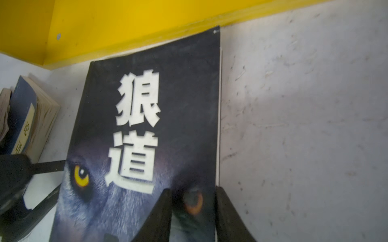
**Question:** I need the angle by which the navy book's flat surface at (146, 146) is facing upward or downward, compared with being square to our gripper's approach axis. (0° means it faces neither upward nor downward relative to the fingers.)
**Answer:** upward by 38 degrees

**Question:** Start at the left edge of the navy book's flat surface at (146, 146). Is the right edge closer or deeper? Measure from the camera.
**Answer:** closer

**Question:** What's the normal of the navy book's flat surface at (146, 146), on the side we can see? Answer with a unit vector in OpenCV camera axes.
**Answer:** x=-0.30, y=-0.16, z=-0.94

